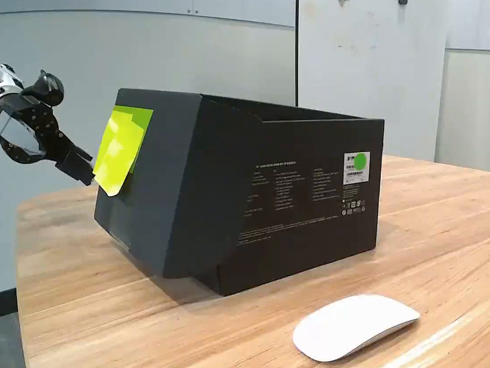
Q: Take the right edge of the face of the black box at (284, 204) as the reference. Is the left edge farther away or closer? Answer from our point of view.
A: Closer
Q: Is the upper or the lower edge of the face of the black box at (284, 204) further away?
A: Lower
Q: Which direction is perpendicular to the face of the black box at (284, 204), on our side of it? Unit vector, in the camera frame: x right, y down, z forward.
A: x=0.49, y=0.15, z=-0.86
